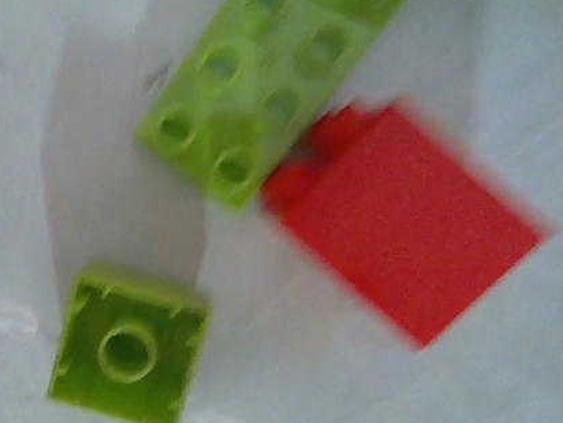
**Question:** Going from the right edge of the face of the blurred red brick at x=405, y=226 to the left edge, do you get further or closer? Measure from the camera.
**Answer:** Closer.

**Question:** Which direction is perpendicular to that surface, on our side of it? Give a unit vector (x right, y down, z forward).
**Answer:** [0.13, 0.09, -0.99]

